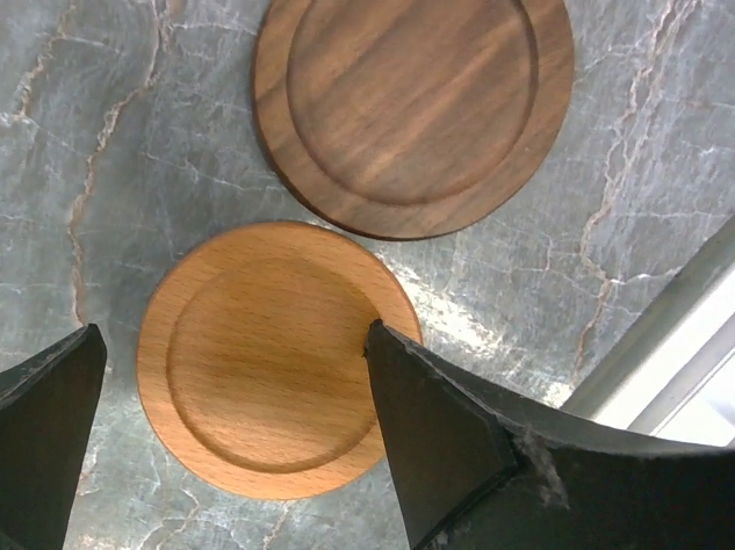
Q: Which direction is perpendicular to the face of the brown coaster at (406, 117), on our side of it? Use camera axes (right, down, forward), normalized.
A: [0.22, 0.16, -0.96]
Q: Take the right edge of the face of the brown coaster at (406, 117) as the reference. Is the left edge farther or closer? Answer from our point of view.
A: closer
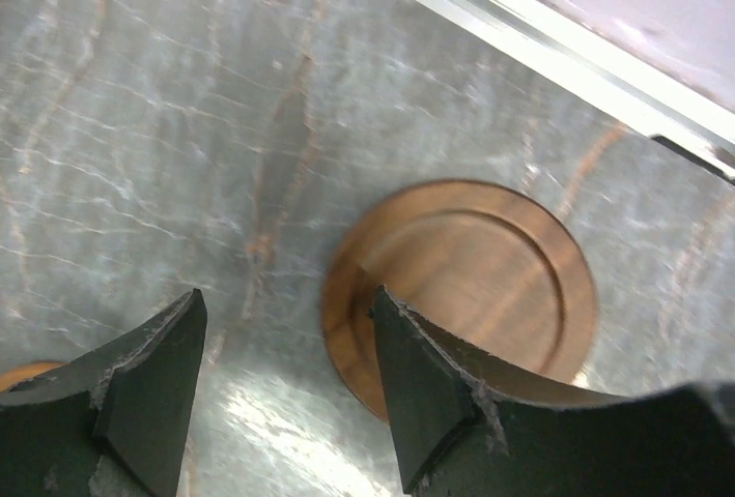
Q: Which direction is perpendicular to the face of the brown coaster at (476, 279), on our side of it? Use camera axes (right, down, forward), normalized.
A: [0.01, 0.08, -1.00]
